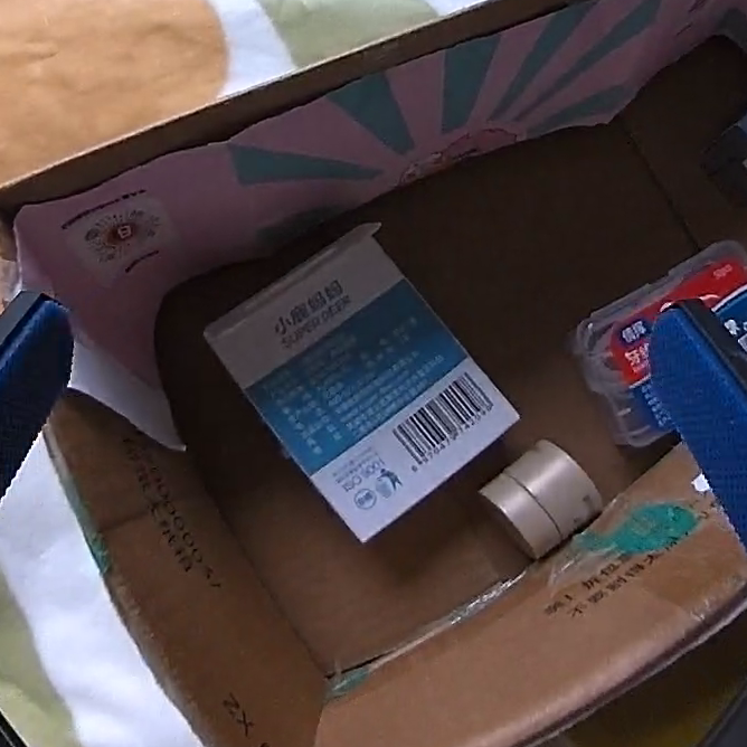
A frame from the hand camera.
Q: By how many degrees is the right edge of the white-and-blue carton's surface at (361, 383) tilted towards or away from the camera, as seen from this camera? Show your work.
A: Normal (right, down, forward): [0.13, -0.12, -0.98]
Result: away by 6 degrees
